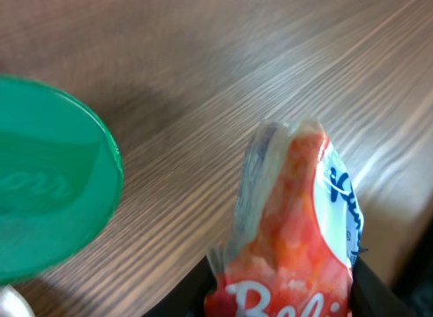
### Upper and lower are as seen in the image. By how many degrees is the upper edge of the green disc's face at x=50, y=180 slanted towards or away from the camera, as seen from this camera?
Towards the camera by 5°.

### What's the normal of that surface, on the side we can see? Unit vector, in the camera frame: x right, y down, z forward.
[0.29, 0.03, -0.96]

